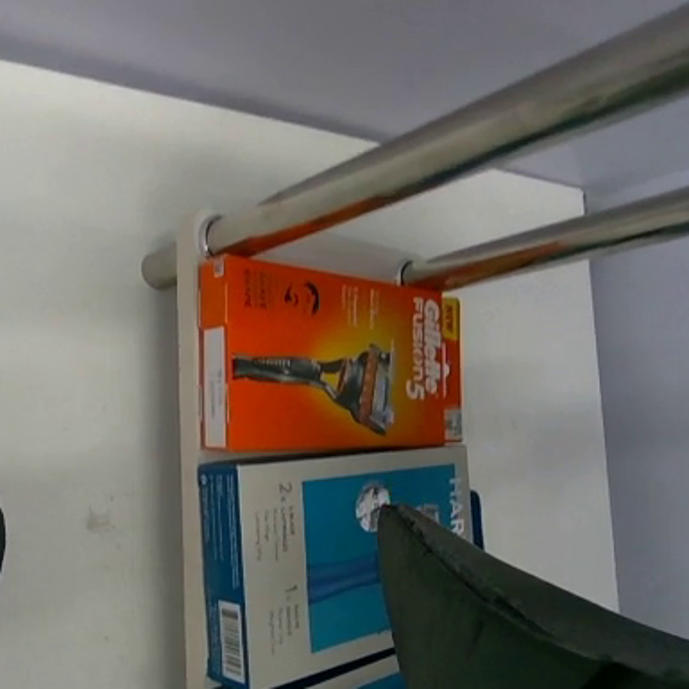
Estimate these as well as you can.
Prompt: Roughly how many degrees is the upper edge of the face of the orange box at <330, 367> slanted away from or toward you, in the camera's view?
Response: away by 7 deg

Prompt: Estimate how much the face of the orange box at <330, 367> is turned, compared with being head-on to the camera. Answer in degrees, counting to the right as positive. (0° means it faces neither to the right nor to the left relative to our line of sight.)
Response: 46

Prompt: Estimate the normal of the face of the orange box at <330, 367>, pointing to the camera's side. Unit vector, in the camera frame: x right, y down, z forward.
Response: x=0.73, y=-0.11, z=-0.67

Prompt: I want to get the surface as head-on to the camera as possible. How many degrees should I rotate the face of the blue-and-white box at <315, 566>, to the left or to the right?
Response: turn it left by 45 deg

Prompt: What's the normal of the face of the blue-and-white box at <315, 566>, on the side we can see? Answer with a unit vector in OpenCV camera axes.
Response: x=0.73, y=-0.13, z=-0.67

